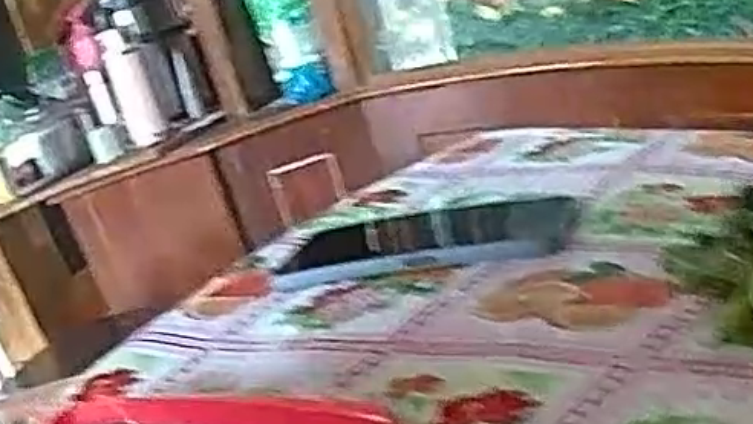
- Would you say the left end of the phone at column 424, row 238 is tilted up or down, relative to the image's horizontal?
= Down.
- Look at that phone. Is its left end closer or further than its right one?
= Further.
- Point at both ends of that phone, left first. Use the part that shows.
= column 270, row 266 and column 581, row 221
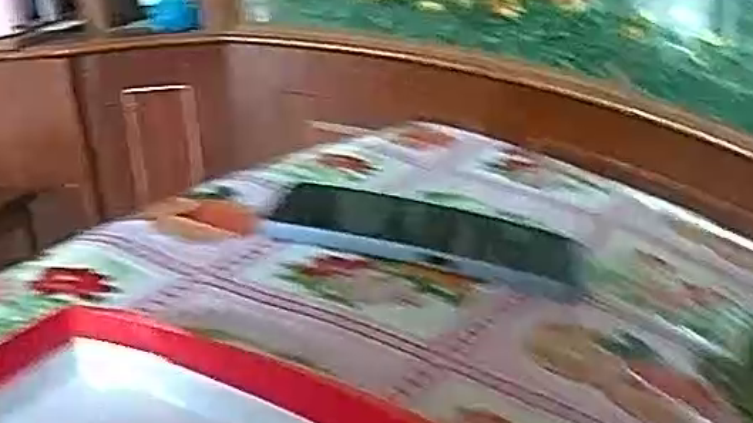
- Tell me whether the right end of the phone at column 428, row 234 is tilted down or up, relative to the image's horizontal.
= Down.
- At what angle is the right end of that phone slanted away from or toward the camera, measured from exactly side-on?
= Toward the camera by 6 degrees.
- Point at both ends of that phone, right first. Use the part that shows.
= column 586, row 276 and column 267, row 206
